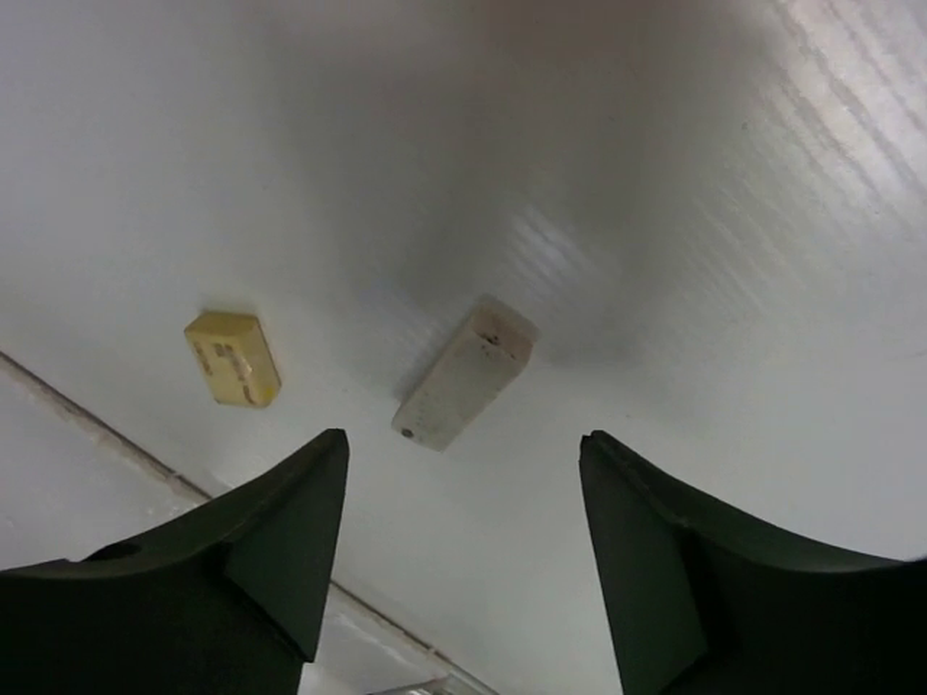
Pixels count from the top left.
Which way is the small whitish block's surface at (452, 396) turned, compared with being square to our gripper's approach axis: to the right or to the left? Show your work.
Normal (right, down, forward): (-0.32, 0.55, -0.78)
Fingers: (0.00, -0.75, 0.67)
Result: Left
